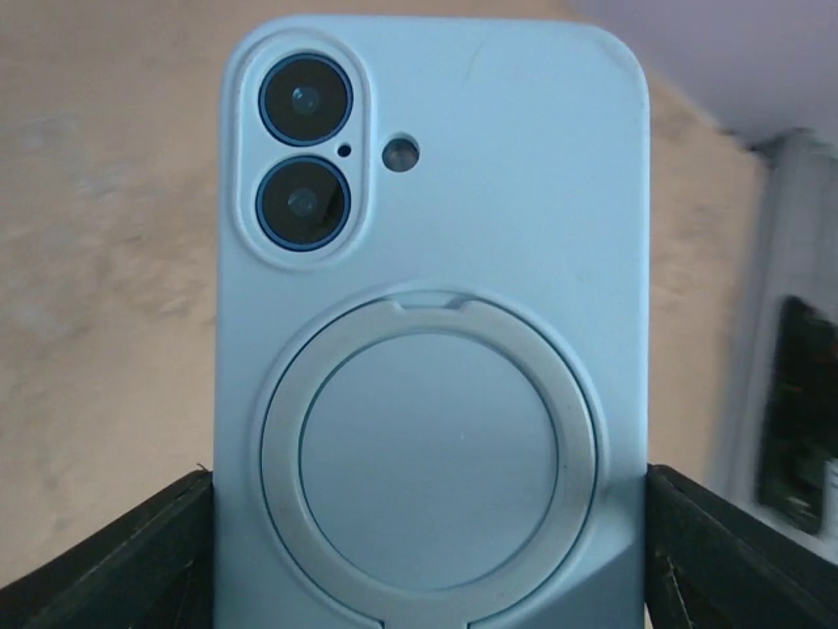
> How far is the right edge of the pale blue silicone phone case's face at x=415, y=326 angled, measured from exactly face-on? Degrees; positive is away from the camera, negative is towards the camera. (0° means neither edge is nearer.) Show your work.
Normal (right, down, forward): (0.02, -0.05, -1.00)
Result: 1
